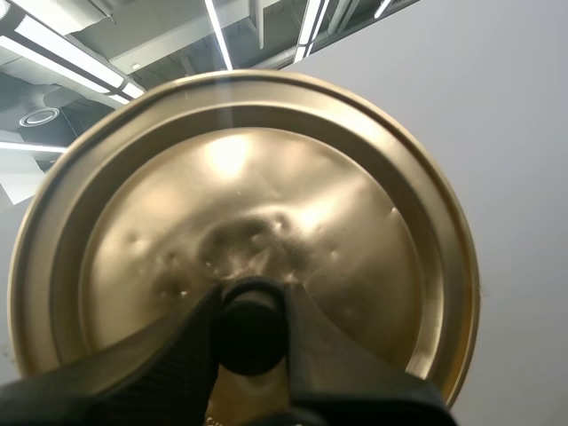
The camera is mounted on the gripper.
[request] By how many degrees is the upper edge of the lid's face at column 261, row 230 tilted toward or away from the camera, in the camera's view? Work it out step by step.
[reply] Normal (right, down, forward): (0.04, 0.01, -1.00)
Result: 3 degrees toward.
